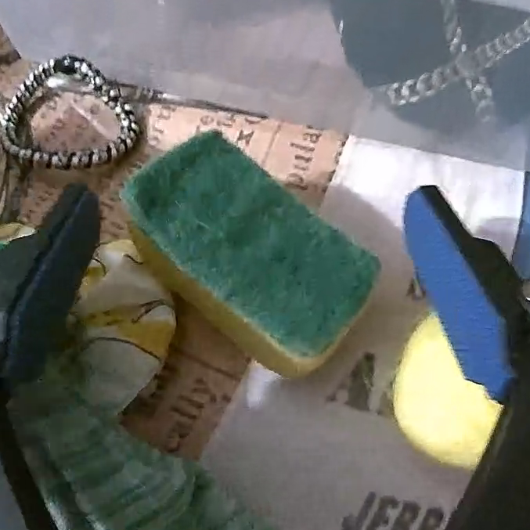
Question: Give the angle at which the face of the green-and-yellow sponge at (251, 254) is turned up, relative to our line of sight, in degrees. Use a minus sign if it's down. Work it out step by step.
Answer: Normal (right, down, forward): x=0.08, y=-0.35, z=-0.93
Result: 22

